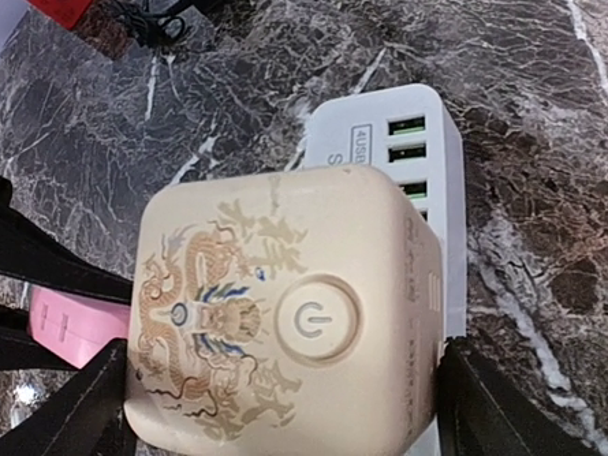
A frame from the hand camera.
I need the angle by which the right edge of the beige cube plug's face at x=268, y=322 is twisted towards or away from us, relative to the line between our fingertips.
22° towards us.
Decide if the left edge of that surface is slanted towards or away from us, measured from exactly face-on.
Away from us.
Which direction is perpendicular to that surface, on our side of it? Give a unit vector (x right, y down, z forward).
x=-0.35, y=-0.17, z=-0.92
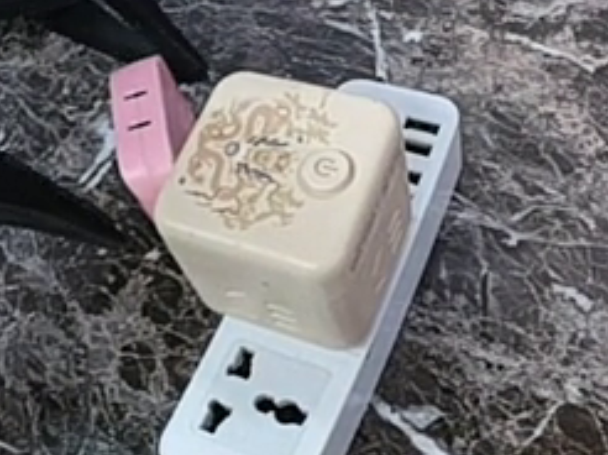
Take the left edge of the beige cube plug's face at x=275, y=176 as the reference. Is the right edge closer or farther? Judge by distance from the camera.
Closer.
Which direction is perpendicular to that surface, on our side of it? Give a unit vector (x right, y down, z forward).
x=-0.18, y=-0.47, z=-0.87
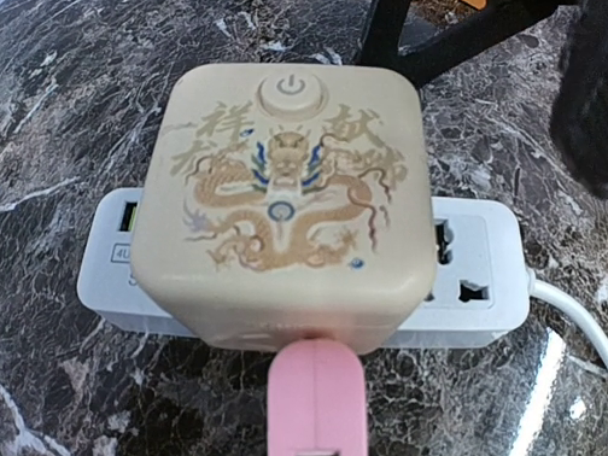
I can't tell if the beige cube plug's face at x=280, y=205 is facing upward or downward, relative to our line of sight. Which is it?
Upward.
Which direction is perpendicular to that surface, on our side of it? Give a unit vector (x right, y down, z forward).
x=-0.01, y=-0.43, z=-0.90
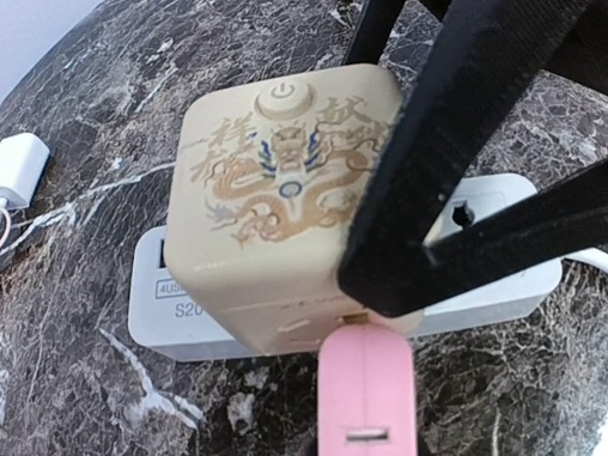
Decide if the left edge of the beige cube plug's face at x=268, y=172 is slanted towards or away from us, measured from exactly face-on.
Away from us.
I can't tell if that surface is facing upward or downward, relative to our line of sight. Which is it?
Upward.
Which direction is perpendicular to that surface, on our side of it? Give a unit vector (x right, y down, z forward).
x=-0.19, y=-0.51, z=-0.84
